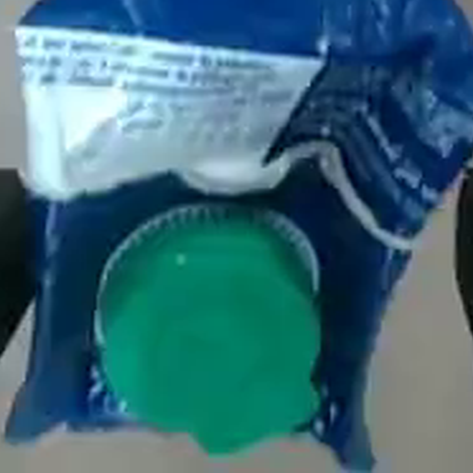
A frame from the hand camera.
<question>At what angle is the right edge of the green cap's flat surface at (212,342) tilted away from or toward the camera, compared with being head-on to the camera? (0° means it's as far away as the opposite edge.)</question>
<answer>0°.</answer>
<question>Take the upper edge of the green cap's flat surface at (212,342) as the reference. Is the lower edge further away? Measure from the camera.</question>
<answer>Yes.</answer>
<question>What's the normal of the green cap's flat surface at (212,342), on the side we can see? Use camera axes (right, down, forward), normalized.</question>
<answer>x=0.02, y=0.48, z=-0.88</answer>
